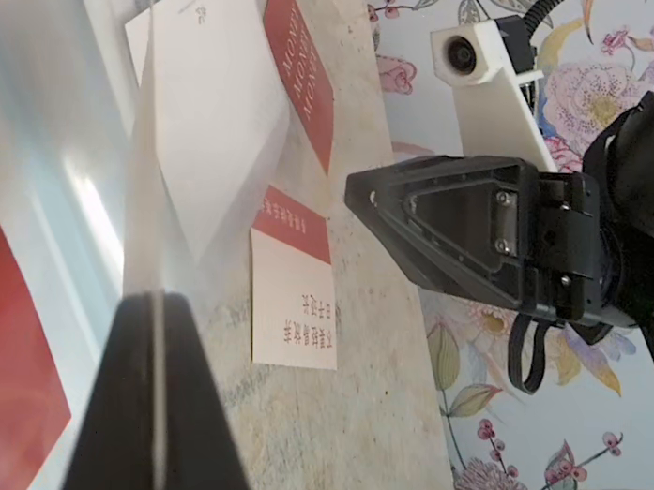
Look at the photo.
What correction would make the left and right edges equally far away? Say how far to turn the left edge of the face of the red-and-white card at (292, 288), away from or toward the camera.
Turn it away from the camera by 70°.

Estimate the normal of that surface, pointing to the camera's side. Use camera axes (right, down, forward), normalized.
x=0.95, y=-0.09, z=-0.29

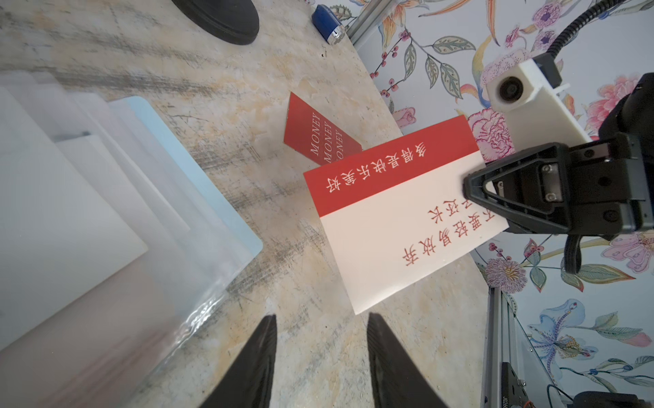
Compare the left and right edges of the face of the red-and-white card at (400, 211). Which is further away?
Right.

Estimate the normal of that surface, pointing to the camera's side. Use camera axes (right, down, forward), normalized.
x=0.25, y=-0.12, z=-0.96

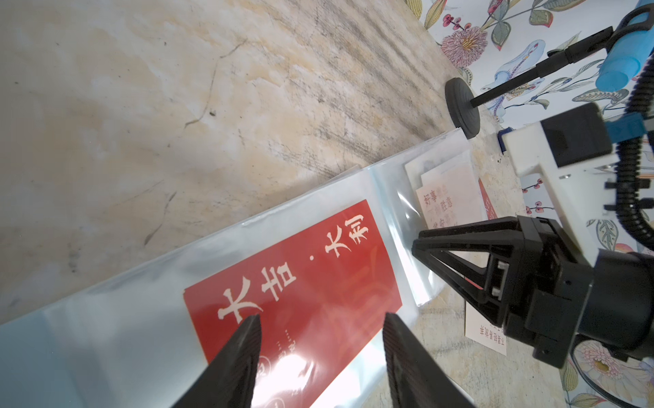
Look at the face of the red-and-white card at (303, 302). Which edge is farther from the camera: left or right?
Right.

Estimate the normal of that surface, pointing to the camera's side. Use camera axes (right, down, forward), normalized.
x=0.57, y=-0.20, z=-0.80

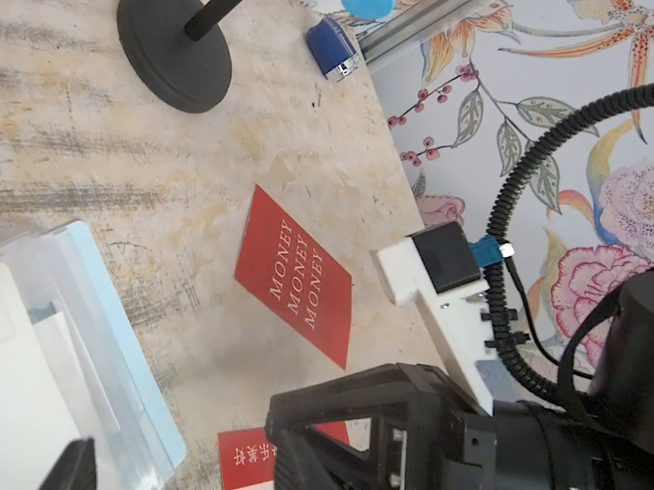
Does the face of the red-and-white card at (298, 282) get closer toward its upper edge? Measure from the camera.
No.

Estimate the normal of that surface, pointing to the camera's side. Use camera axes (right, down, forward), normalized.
x=0.81, y=-0.29, z=-0.51

